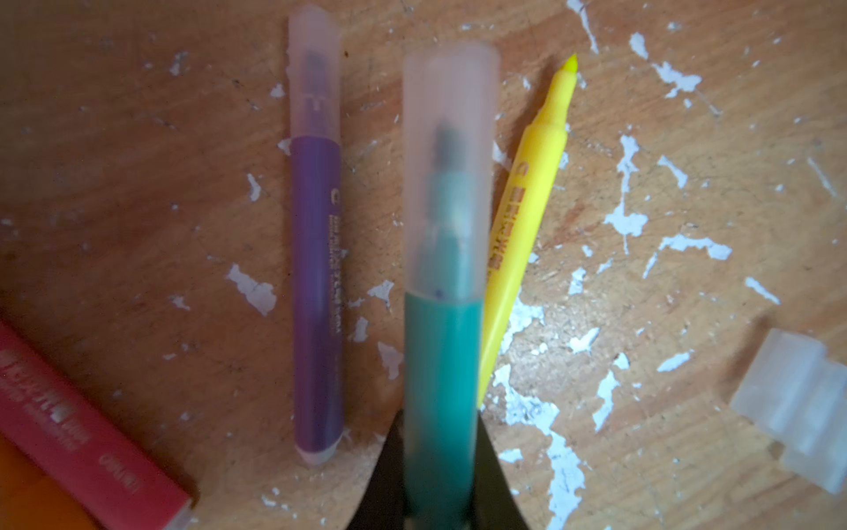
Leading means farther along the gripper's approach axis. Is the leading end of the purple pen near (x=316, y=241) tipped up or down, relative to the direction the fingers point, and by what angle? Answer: up by 66°
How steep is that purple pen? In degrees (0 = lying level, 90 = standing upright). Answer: 0°
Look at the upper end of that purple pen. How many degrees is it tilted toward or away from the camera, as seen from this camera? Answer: toward the camera by 1°
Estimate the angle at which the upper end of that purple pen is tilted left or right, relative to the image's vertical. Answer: left by 1°
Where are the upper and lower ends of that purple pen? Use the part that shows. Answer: (x=313, y=5) and (x=319, y=464)
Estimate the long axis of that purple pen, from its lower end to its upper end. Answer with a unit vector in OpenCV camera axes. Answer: [0.00, -1.00, -0.08]
